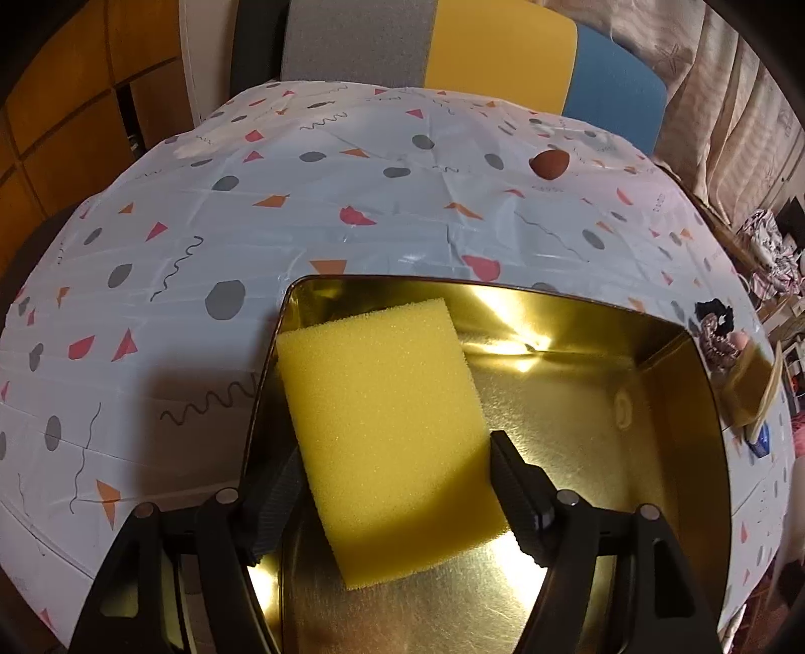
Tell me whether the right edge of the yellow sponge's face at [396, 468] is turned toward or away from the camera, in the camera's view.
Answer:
Away
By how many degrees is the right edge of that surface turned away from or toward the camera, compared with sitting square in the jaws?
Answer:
Away by 8 deg
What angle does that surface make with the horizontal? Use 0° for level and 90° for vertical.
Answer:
14 deg
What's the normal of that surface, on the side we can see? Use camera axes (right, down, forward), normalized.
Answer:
[0.17, -0.31, -0.94]
